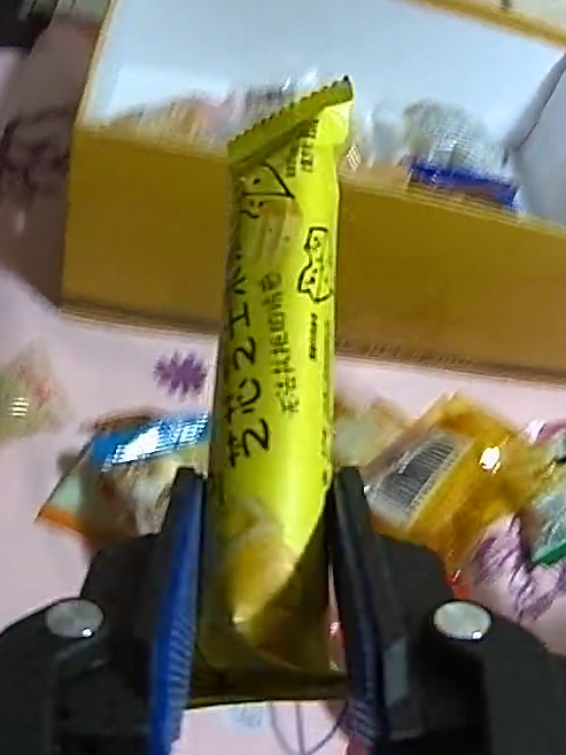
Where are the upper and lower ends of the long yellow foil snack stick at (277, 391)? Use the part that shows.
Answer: (292, 78) and (260, 703)
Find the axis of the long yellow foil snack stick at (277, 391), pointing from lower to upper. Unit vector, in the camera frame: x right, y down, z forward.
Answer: (0.04, -0.91, 0.41)
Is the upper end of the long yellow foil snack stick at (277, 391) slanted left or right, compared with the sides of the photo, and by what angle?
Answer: 3° right
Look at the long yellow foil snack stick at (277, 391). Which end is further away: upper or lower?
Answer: upper
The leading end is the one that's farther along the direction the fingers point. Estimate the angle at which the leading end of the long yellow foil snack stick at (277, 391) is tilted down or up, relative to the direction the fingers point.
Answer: 45° up
